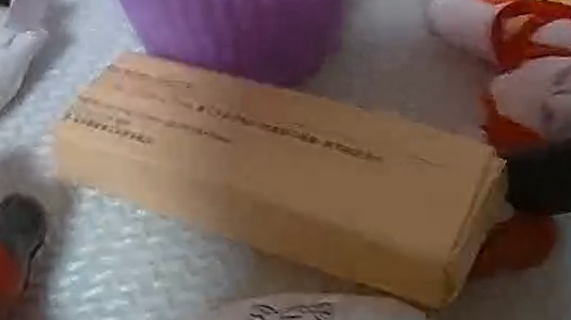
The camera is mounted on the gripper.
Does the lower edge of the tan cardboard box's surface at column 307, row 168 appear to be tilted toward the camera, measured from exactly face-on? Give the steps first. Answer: Normal (right, down, forward): x=-0.18, y=-0.52, z=-0.84
Result: yes
